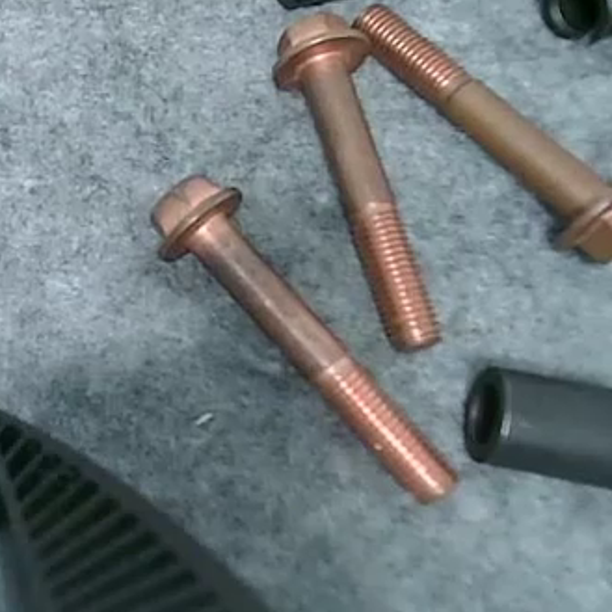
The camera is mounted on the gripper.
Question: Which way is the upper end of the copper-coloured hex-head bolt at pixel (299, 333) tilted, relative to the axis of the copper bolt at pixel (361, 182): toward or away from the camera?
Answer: toward

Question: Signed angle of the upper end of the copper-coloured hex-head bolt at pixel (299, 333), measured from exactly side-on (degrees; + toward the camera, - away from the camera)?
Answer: -3

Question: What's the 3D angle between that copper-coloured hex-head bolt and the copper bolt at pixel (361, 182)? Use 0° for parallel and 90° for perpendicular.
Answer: 28°

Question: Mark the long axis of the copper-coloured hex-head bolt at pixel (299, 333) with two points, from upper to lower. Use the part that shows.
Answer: (169, 191) and (446, 495)

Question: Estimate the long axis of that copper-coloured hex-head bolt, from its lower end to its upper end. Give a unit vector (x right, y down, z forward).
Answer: (-0.65, -0.75, 0.06)

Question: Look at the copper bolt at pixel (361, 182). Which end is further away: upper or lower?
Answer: upper

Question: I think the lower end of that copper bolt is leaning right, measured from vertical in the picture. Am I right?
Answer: yes

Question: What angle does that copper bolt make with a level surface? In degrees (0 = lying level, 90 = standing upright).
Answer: 5°

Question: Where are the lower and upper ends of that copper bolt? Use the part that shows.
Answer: (418, 349) and (306, 17)

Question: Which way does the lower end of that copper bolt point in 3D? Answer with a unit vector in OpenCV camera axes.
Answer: (0.25, 0.93, -0.25)

